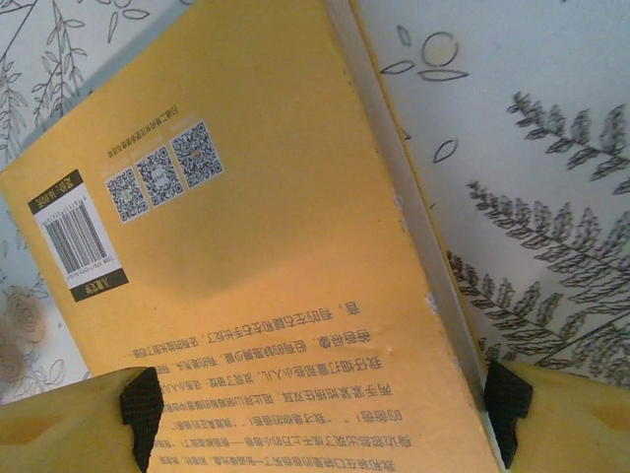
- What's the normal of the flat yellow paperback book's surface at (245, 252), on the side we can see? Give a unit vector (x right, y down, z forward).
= x=-0.41, y=0.26, z=-0.87
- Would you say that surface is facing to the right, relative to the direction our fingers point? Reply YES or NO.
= NO
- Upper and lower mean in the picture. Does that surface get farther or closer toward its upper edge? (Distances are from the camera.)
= closer
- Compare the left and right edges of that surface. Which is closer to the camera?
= right
